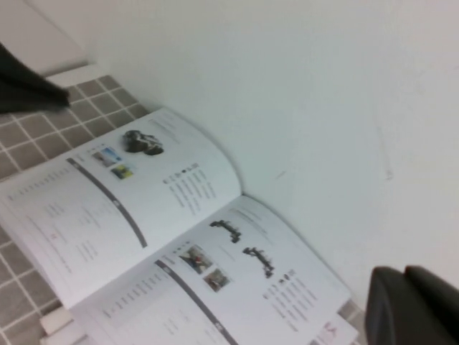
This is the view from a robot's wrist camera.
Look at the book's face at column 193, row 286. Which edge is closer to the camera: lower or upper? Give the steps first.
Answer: Normal (right, down, forward): x=0.29, y=-0.64, z=-0.71
Result: Lower.
